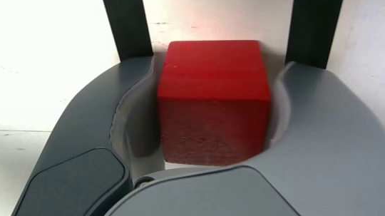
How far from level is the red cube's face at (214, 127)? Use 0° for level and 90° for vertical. 3 degrees.
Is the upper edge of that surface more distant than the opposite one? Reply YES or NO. NO
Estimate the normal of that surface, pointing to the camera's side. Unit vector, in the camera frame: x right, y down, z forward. [-0.09, 0.65, -0.76]
